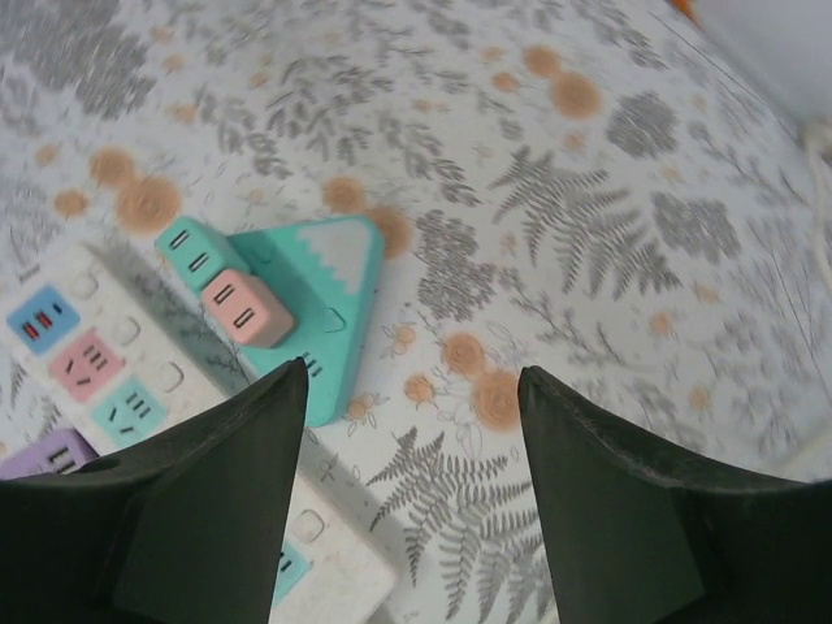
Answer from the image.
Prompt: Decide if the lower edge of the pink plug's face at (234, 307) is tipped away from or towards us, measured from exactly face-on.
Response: towards

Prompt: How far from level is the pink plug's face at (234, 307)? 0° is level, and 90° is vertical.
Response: 9 degrees

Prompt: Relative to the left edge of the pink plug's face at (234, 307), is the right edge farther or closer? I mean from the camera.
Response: closer

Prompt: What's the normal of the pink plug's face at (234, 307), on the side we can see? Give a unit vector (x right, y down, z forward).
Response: (-0.08, -0.13, -0.99)

